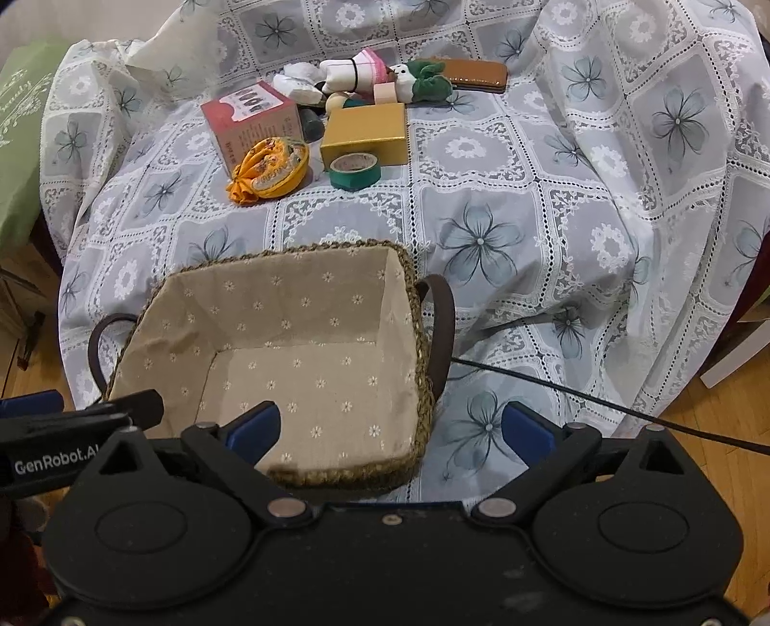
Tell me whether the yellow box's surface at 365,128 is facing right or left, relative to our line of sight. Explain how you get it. Normal (right, down, forward): x=-0.11, y=-0.49, z=-0.86
Result: Left
